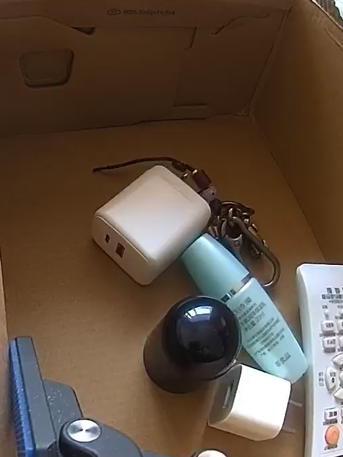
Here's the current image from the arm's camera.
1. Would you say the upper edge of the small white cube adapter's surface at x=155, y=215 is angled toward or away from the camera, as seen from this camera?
Away
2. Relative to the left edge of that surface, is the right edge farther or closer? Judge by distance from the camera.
Farther
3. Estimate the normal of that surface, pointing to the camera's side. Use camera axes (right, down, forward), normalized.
(0.28, -0.51, -0.81)
